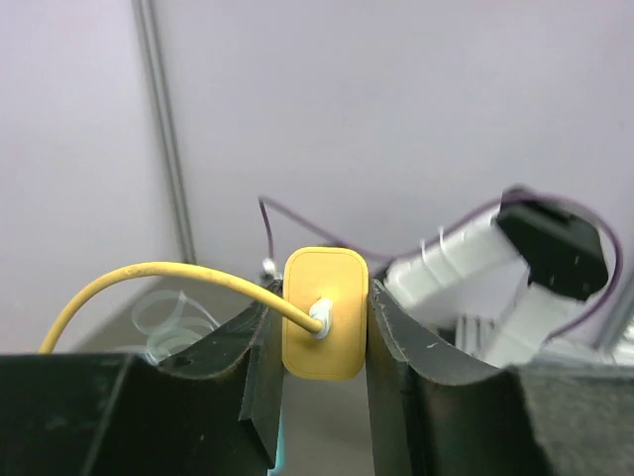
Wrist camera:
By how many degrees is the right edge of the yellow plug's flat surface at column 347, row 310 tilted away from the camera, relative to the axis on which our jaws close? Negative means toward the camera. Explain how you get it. Normal (right, down, forward): x=-0.07, y=-0.06, z=-1.00
Line between the fingertips: x=1.00, y=0.00, z=-0.03
Result: -2
